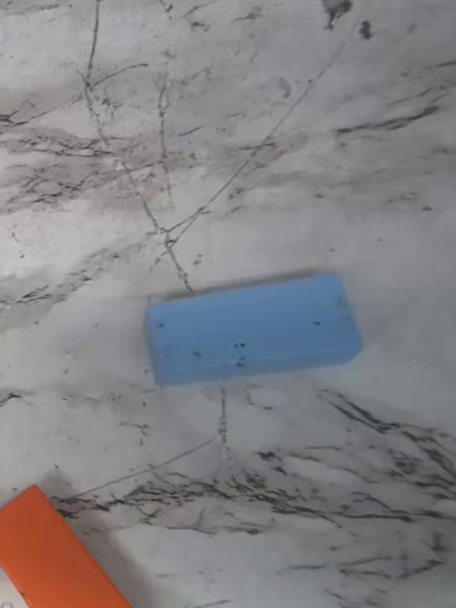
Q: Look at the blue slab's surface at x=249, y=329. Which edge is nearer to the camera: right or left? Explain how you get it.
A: Normal (right, down, forward): x=0.17, y=-0.44, z=-0.88
Result: left
